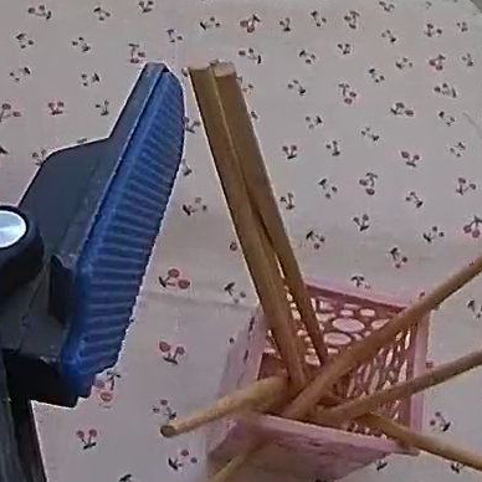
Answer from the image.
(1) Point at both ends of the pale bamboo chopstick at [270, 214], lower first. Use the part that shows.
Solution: [328, 363] and [217, 62]
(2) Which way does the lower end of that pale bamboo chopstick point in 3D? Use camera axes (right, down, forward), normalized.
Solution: [0.26, 0.65, 0.71]
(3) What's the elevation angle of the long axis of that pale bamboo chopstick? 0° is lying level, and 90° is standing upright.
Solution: 59 deg.
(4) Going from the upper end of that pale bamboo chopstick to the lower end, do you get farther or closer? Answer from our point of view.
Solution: Farther.
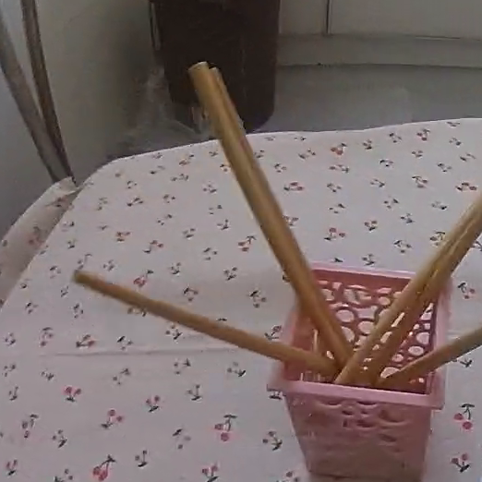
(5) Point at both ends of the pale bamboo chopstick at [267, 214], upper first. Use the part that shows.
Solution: [198, 62] and [349, 361]
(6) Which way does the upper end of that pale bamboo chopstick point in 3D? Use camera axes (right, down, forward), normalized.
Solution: [-0.49, -0.86, -0.13]
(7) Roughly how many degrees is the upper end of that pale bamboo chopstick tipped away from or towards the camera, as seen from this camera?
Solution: Towards the camera by 7 deg.
